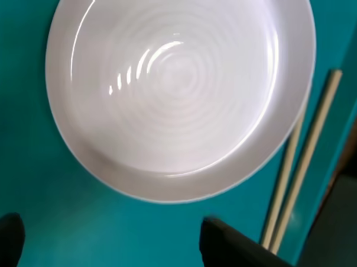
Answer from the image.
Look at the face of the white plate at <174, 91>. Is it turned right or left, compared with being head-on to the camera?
right
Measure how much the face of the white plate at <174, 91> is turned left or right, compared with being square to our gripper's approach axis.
right by 8 degrees
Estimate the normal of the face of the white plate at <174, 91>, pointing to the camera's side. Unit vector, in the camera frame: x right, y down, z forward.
[0.38, 0.21, -0.90]
